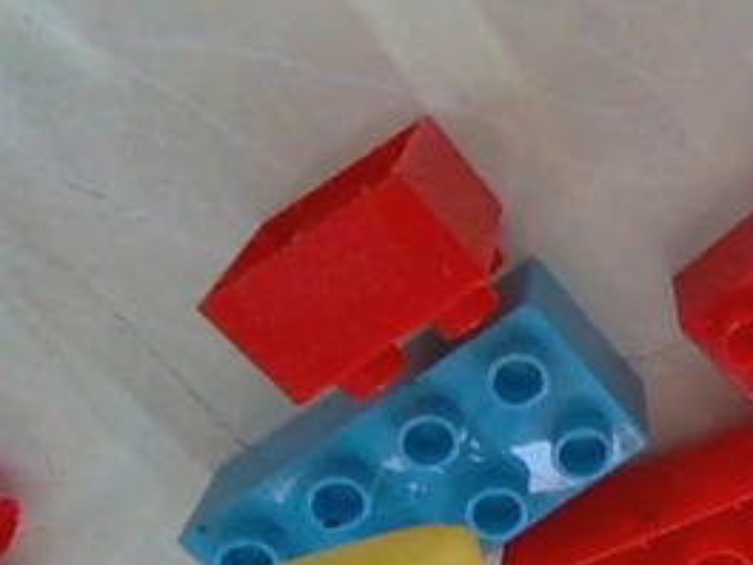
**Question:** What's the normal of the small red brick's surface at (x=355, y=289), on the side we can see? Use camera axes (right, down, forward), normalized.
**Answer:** (-0.16, 0.36, -0.92)

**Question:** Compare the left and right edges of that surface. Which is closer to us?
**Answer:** the right edge

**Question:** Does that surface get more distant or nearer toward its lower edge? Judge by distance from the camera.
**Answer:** more distant

